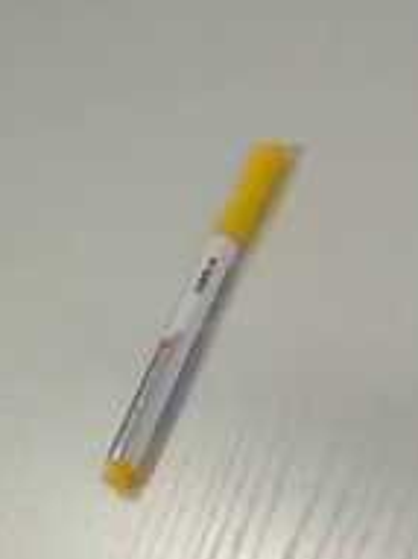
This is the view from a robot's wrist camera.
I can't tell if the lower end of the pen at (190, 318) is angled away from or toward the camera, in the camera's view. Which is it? toward
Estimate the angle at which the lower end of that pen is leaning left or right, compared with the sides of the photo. left by 26°
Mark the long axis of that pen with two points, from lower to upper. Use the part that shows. (110, 485) and (274, 142)
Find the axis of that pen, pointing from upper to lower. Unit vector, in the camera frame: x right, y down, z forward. (-0.36, 0.84, -0.41)
